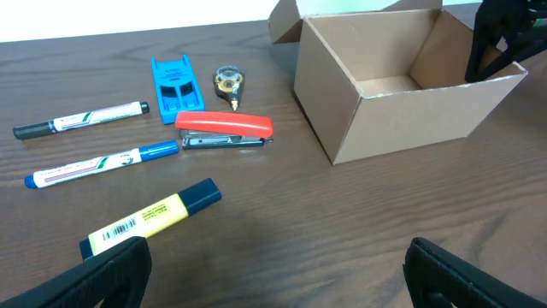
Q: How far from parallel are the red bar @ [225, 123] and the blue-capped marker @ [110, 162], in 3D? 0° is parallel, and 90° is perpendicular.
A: 21 degrees
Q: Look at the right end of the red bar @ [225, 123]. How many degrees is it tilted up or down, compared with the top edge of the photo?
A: 5 degrees down
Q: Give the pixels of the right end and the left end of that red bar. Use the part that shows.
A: [272, 127] and [175, 118]
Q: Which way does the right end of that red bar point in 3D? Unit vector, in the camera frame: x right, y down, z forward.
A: [0.98, 0.07, 0.18]
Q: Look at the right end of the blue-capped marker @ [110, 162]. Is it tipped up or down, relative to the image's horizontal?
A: Up
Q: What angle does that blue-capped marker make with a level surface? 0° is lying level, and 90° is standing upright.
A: 0 degrees
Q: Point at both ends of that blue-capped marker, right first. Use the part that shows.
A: [177, 145] and [25, 183]
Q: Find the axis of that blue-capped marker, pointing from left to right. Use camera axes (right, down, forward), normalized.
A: [0.91, -0.26, 0.32]
